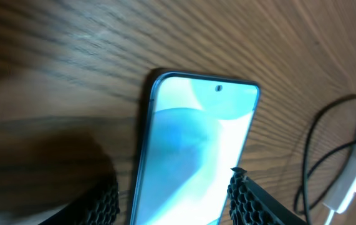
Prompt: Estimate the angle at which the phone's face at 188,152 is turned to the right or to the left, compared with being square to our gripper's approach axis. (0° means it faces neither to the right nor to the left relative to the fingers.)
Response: to the right by 31 degrees

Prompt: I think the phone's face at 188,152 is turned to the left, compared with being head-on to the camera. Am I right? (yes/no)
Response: no

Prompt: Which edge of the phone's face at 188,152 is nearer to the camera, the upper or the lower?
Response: the upper edge

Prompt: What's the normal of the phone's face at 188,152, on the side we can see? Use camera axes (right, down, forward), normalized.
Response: x=0.55, y=0.34, z=-0.76

